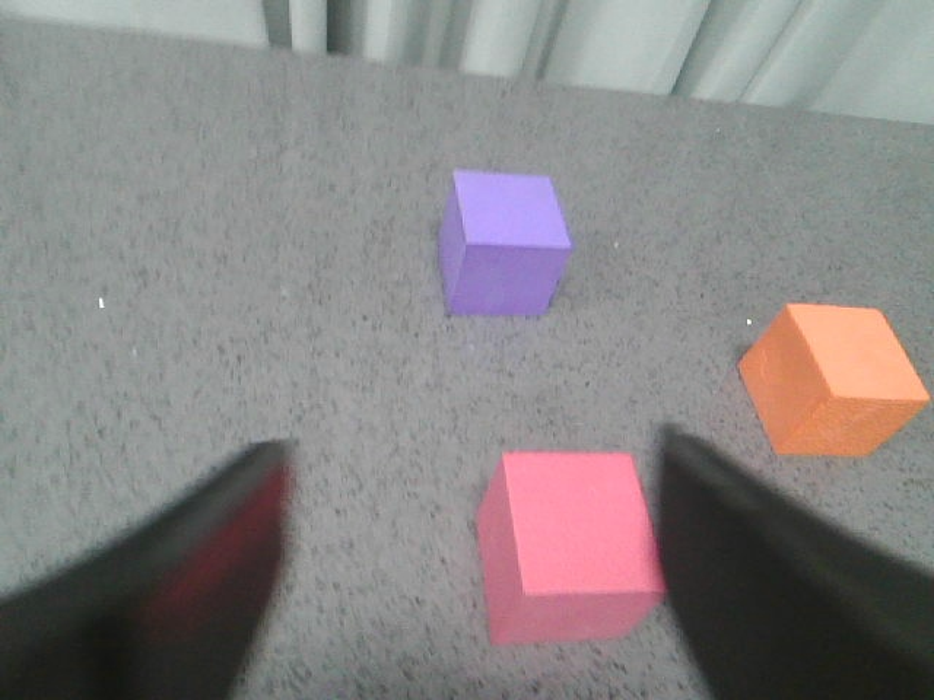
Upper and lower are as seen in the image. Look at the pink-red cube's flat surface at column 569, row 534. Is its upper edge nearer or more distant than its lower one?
more distant
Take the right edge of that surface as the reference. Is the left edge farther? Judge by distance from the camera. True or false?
false
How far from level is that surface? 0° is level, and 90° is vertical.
1 degree
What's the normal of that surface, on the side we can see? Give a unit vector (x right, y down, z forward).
[0.17, -0.60, -0.78]
